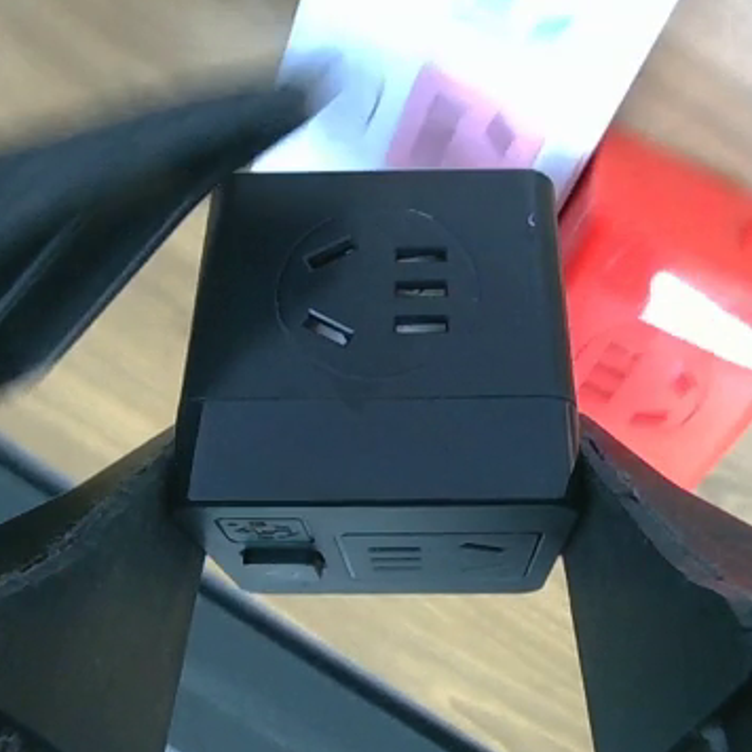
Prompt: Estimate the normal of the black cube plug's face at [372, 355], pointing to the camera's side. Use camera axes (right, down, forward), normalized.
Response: [-0.06, -0.35, -0.94]

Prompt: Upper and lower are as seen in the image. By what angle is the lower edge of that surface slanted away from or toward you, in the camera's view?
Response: 22 degrees toward me

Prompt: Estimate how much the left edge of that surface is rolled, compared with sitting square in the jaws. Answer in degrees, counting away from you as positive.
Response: 0

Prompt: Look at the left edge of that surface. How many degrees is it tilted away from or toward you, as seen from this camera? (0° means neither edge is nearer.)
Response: 4 degrees away from me

